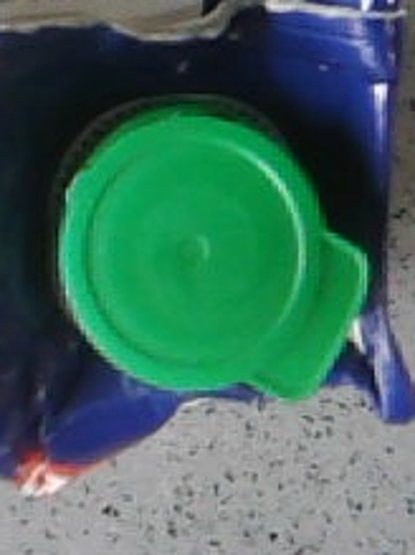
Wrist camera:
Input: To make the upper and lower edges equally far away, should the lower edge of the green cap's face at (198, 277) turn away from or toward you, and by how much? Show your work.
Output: Normal (right, down, forward): [-0.07, 0.14, -0.99]
Result: Turn it toward me by 8 degrees
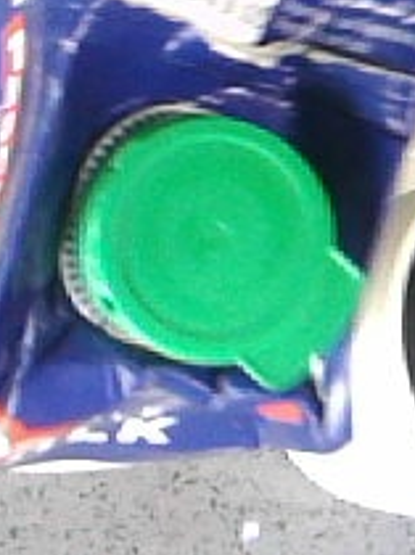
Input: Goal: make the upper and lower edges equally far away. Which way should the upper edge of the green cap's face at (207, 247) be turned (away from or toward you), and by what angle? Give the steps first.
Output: Normal (right, down, forward): [0.25, -0.01, -0.97]
Result: Turn it toward me by 2 degrees
